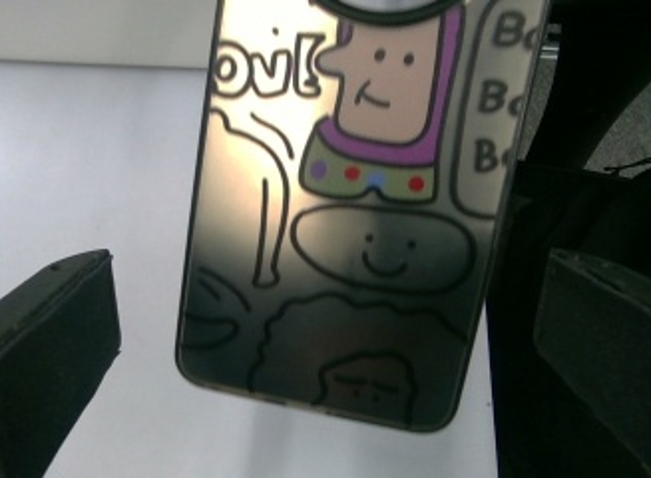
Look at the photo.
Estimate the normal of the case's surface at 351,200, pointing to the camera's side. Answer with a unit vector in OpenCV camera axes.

[-0.04, 0.14, -0.99]

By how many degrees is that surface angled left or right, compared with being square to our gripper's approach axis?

8 degrees left

